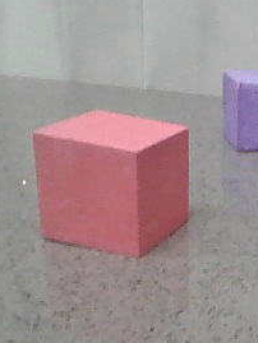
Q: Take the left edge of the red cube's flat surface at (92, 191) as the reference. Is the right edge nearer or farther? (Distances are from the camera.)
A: Nearer.
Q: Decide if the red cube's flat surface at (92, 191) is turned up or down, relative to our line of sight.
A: Down.
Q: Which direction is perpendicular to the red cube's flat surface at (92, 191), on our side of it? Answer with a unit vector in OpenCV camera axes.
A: (-0.51, 0.29, -0.81)
